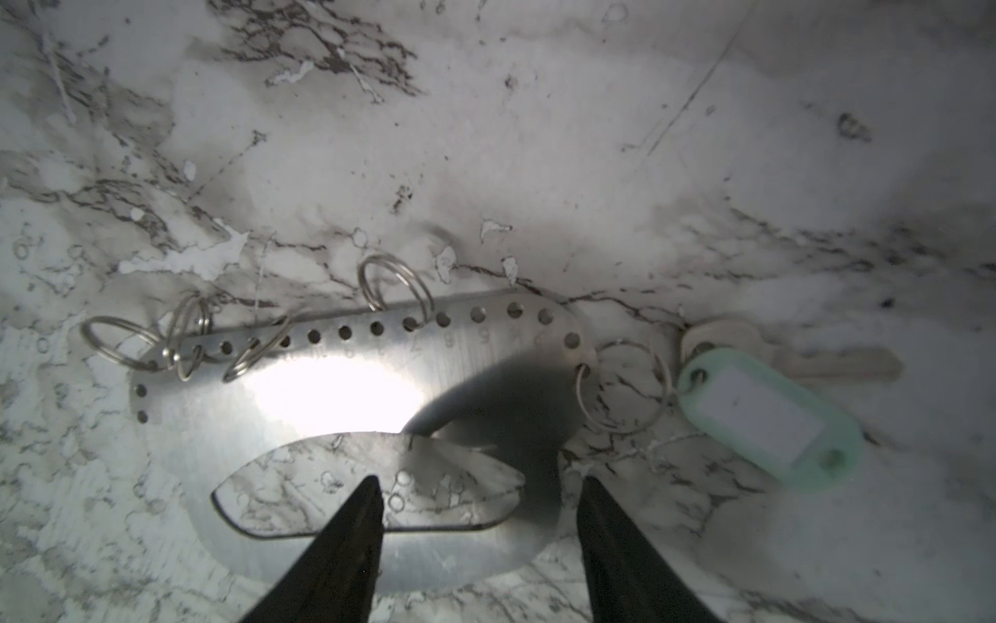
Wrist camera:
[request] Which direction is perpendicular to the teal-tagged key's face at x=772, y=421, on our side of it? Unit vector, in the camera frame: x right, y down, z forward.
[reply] [-0.08, 0.11, -0.99]
